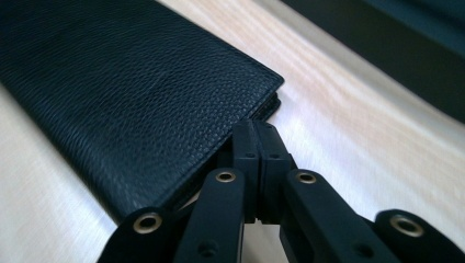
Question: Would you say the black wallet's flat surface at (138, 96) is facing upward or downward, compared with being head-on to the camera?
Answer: upward

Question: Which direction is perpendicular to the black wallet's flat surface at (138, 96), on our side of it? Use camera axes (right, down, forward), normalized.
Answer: x=-0.03, y=-0.43, z=-0.90

